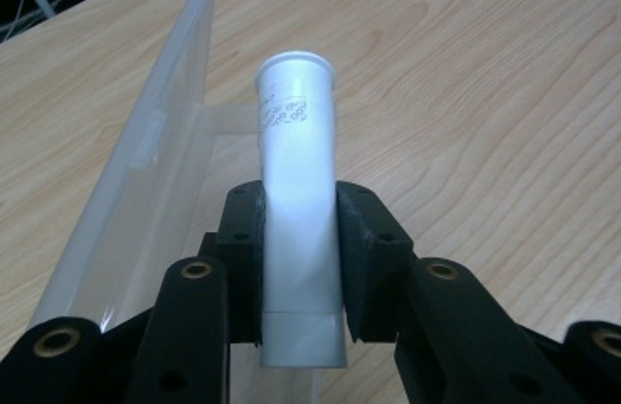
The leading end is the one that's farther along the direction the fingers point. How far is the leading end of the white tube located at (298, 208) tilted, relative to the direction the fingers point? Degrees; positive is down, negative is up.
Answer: -56
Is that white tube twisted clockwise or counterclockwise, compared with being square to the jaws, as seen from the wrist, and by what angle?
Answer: 0 degrees
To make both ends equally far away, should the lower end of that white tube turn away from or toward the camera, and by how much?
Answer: turn it away from the camera by 19 degrees
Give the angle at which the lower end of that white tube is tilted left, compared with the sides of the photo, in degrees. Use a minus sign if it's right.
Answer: -2
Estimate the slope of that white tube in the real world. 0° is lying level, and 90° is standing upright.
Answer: 17 degrees
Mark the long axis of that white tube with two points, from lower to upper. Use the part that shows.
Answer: (302, 366) and (293, 52)
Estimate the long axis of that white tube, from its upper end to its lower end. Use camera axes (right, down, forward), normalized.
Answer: (0.04, 0.96, -0.28)
